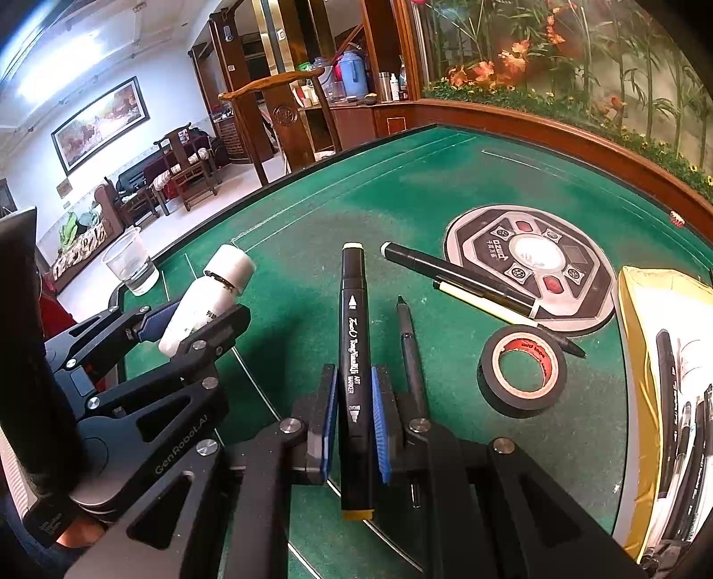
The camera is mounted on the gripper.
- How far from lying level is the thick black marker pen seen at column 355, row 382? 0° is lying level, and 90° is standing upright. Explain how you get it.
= Ends: upper column 351, row 242; lower column 358, row 519
Axis, lower to upper (right, down, forward): (-0.03, -0.77, 0.64)
Up: (-0.16, -0.70, -0.70)
Result: 6 deg
